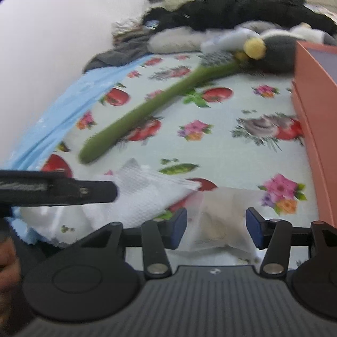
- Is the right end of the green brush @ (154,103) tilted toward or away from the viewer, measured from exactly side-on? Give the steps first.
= Ends: right (235,55); left (80,162)
Axis, left to right (right, down, forward): [0.70, -0.65, 0.28]
Result: Away from the viewer
